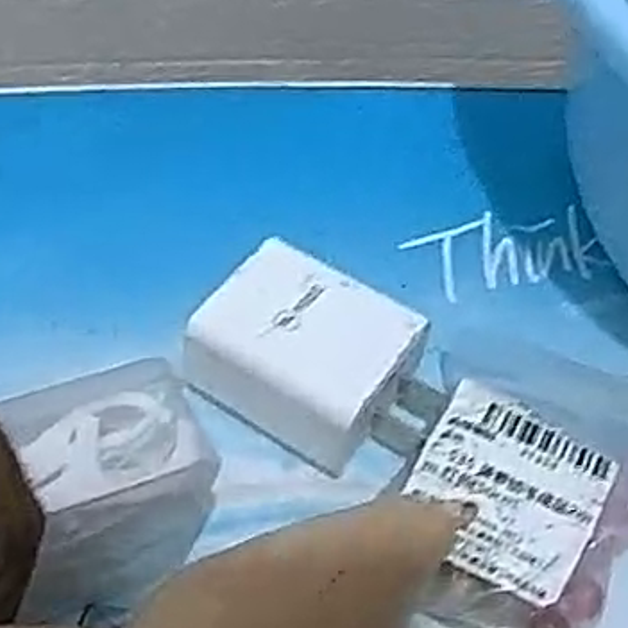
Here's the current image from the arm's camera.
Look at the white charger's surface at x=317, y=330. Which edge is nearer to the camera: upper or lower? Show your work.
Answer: Normal (right, down, forward): [0.13, -0.66, -0.74]
Result: The lower edge
